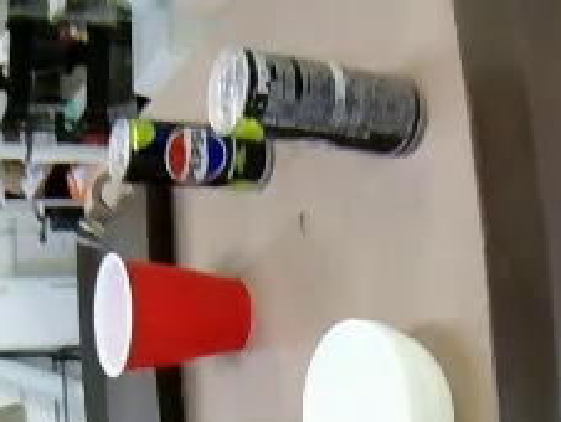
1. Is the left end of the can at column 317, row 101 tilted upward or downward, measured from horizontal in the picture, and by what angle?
up by 11°
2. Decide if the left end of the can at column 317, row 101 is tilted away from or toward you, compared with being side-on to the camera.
toward
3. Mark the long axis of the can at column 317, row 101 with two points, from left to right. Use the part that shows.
column 210, row 83 and column 424, row 123
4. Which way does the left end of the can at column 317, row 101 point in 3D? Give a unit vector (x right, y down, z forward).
[-0.89, -0.11, -0.44]
